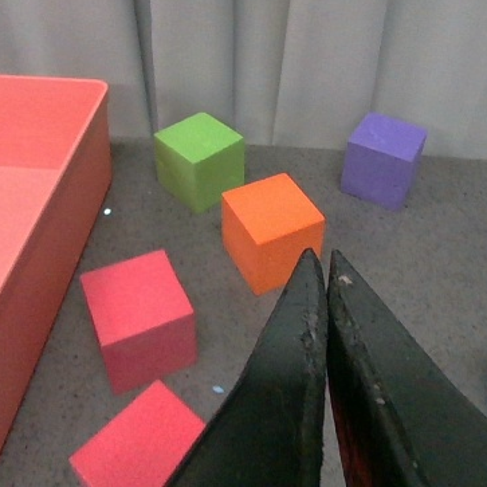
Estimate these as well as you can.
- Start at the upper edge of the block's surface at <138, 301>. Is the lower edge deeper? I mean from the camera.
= no
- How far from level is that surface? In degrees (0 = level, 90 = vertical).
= 1 degree
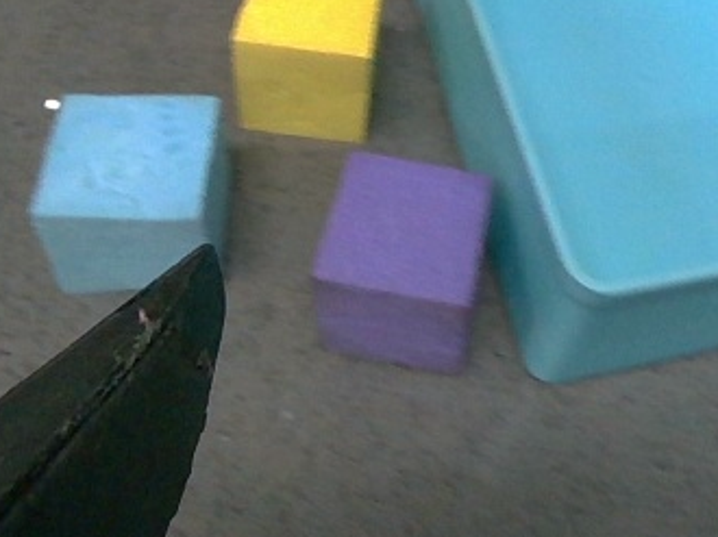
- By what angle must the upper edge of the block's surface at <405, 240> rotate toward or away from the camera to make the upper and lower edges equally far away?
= turn it 30 degrees toward the camera
